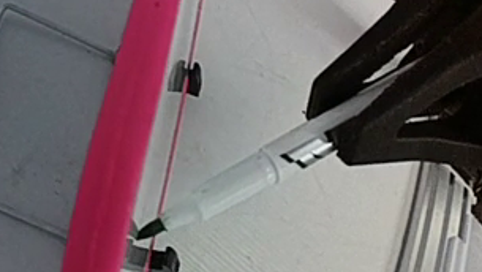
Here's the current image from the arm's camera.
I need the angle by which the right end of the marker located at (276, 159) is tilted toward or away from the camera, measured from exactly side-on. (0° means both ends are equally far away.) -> 18° away from the camera.
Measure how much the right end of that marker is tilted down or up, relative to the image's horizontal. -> 33° up.
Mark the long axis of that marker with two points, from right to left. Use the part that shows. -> (408, 69) and (139, 242)
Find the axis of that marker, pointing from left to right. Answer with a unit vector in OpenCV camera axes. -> (0.83, -0.50, 0.25)
